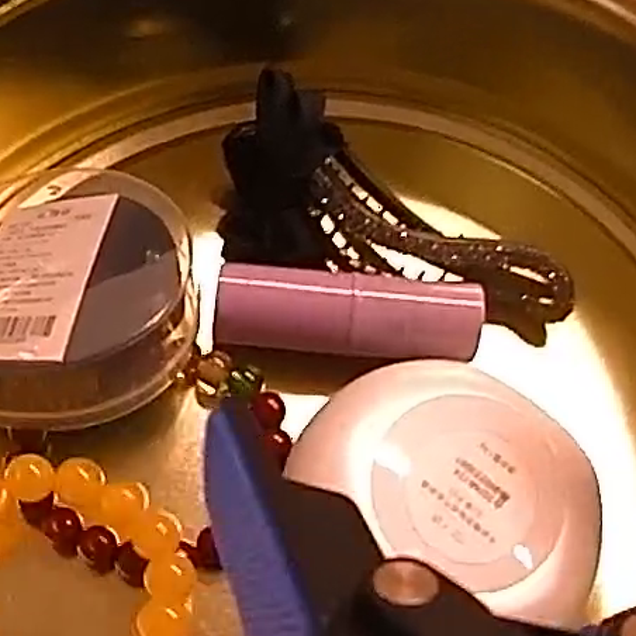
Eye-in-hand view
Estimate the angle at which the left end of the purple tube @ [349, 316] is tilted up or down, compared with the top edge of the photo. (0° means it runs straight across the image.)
up by 4 deg
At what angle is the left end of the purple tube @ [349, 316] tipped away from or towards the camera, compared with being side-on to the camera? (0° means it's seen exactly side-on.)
towards the camera by 3 deg
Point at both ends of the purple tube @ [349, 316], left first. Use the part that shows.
[215, 305] and [484, 325]
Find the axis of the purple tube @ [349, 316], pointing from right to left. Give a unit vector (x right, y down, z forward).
[-1.00, -0.08, -0.02]
